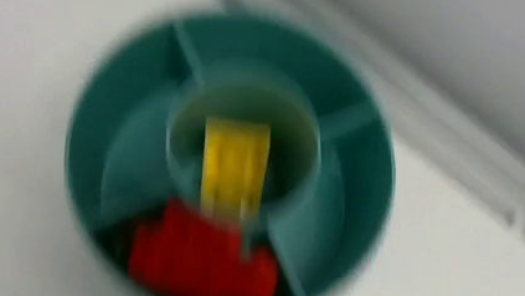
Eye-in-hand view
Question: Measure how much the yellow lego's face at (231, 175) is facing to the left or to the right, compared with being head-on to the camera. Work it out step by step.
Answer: Normal (right, down, forward): [0.21, -0.27, -0.94]
Result: right by 9°

